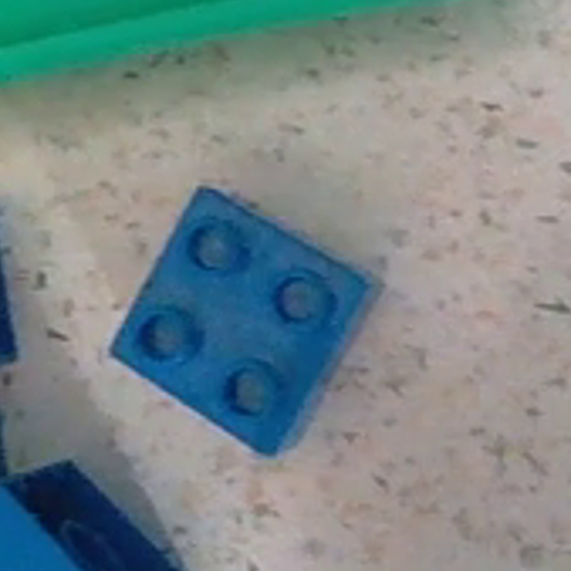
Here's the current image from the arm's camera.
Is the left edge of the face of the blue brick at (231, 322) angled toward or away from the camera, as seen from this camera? away
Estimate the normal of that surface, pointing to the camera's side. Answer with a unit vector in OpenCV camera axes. x=-0.20, y=0.01, z=-0.98
